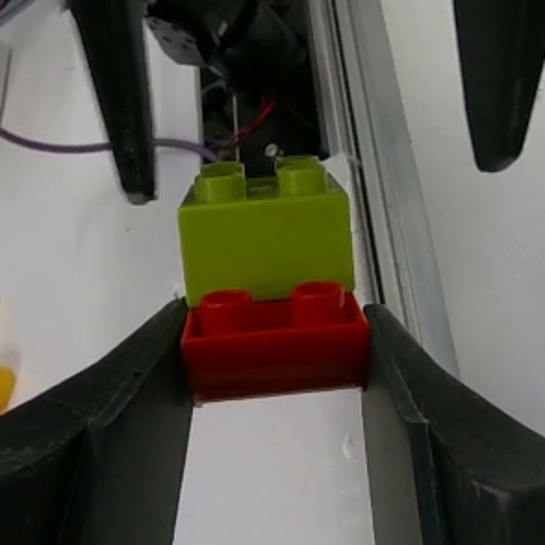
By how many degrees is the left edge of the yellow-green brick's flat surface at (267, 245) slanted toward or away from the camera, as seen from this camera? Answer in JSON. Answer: {"direction": "toward", "degrees": 1}
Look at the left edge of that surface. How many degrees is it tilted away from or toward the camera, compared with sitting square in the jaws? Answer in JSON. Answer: {"direction": "toward", "degrees": 5}
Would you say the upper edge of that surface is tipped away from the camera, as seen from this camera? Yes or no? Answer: no
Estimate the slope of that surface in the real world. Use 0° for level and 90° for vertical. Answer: 51 degrees
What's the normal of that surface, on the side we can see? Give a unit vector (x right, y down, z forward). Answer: [0.03, 0.23, -0.97]
